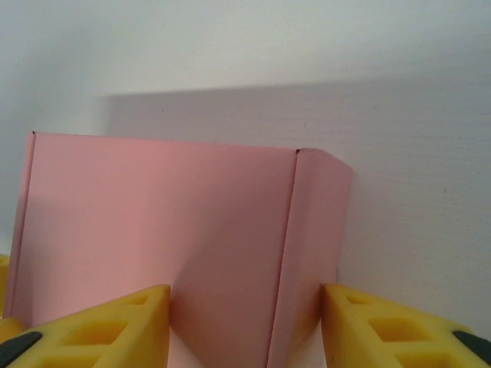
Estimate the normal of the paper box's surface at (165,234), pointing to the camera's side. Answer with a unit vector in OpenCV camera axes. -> x=-0.50, y=-0.06, z=-0.86
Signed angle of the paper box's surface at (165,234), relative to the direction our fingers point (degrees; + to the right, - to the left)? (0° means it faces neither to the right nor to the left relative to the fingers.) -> -33
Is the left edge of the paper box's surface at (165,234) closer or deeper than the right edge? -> deeper
